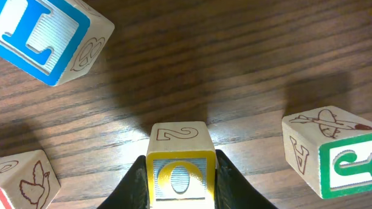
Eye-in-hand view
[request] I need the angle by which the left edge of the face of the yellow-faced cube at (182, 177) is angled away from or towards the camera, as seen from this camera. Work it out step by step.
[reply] Normal (right, down, forward): x=0.05, y=0.18, z=-0.98
Result: Towards by 2 deg
